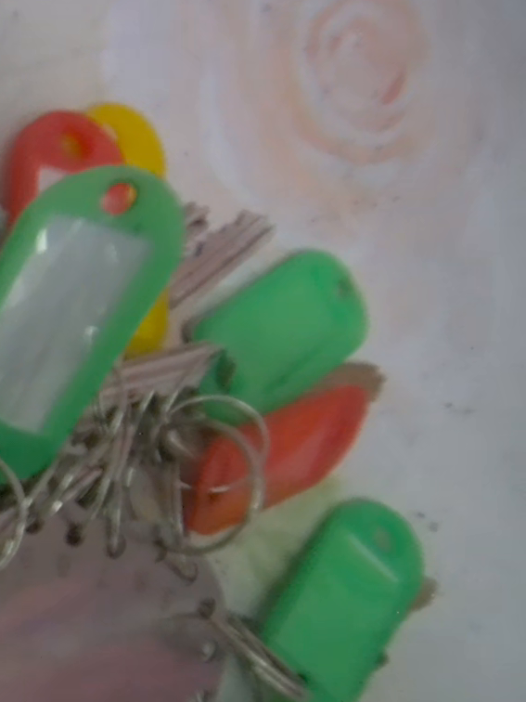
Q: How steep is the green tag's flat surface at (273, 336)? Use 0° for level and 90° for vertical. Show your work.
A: Normal (right, down, forward): x=0.81, y=-0.18, z=-0.56
Up: x=0.82, y=-0.06, z=-0.57
Result: 7°.
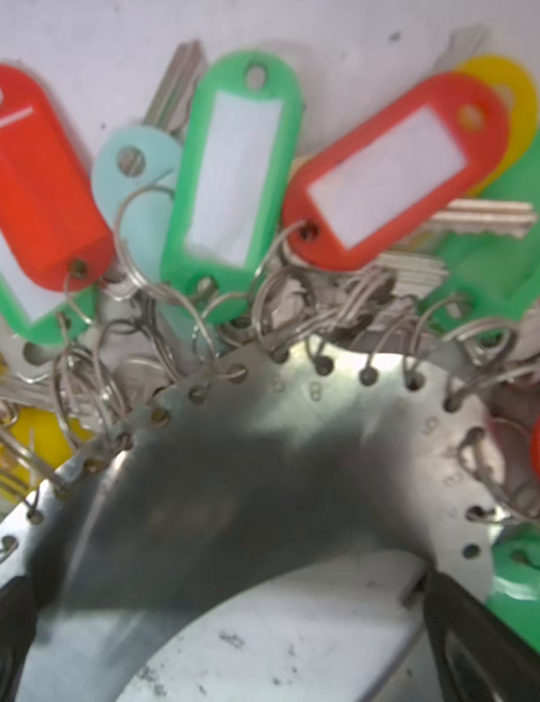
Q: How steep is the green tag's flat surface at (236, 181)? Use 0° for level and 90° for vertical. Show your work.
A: Normal (right, down, forward): x=0.04, y=0.03, z=-1.00
Up: x=0.05, y=0.12, z=-0.99
Result: 5°.
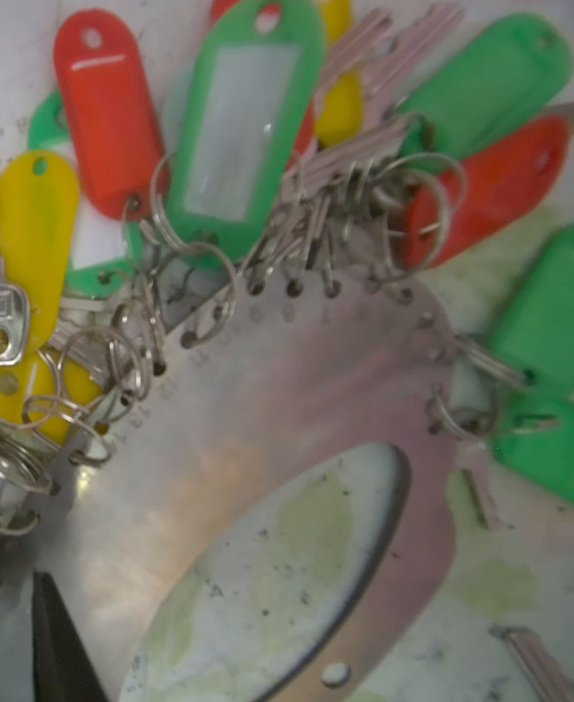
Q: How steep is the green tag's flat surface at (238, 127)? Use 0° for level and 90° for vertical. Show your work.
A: Normal (right, down, forward): x=0.18, y=0.38, z=-0.91
Up: x=0.57, y=0.09, z=-0.82
Result: 29°.
